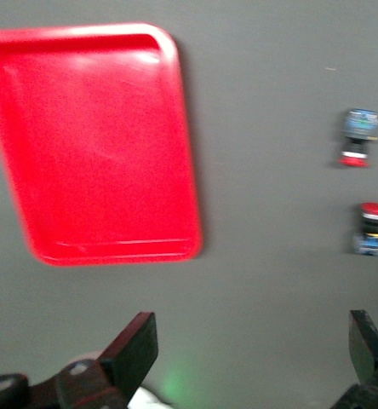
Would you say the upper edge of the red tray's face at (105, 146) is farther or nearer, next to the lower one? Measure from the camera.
Nearer
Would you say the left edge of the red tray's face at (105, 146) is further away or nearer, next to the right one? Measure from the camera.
Further away
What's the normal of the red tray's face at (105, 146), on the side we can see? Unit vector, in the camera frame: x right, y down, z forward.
(-0.24, 0.28, -0.93)
